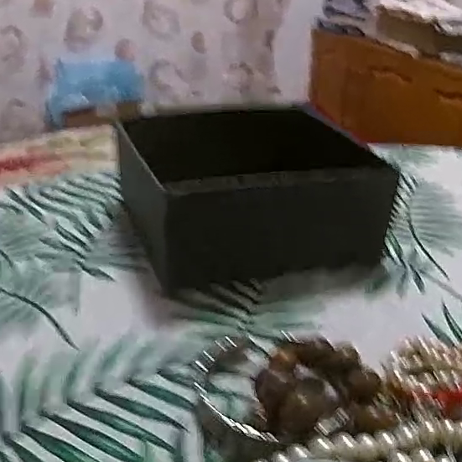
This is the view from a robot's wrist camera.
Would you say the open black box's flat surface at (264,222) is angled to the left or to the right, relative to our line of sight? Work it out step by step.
Normal (right, down, forward): [0.35, 0.49, -0.80]
Result: right
